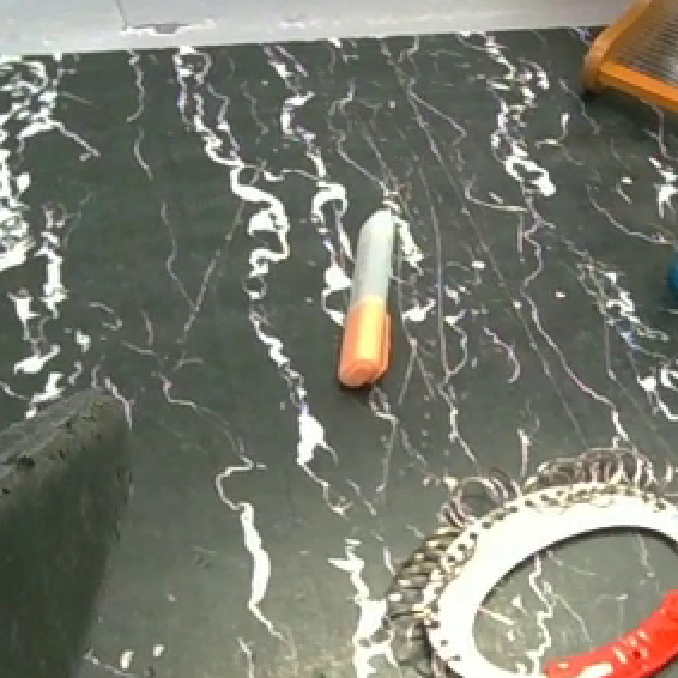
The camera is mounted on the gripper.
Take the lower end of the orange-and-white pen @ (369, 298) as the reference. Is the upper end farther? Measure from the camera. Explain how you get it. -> Ends: upper (377, 208); lower (361, 388)
Axis, lower to upper (right, down, forward): [0.08, -0.70, 0.71]
Result: yes
